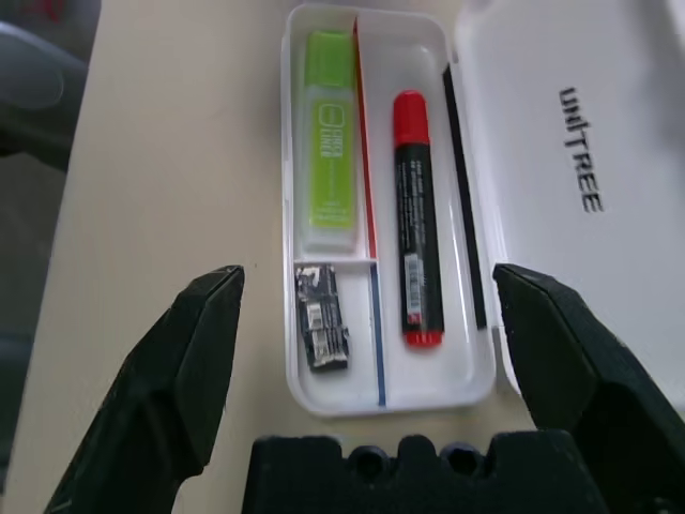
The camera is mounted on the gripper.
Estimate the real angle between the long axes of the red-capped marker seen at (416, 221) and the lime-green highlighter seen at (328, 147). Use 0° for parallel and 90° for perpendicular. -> 1 degree
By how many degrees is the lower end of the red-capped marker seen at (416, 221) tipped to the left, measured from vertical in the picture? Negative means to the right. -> -3
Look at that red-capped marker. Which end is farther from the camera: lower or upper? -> upper
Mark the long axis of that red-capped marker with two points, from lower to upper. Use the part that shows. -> (422, 347) and (409, 90)
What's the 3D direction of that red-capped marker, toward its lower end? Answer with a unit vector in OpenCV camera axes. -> (0.00, 0.97, -0.26)
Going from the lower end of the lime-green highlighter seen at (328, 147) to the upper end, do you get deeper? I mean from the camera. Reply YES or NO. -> YES
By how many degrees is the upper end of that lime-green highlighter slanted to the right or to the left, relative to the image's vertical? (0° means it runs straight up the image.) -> 0 degrees
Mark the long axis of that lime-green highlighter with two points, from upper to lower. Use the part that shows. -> (328, 31) and (329, 251)
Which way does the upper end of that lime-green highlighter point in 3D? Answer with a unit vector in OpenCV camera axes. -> (-0.01, -0.97, 0.25)
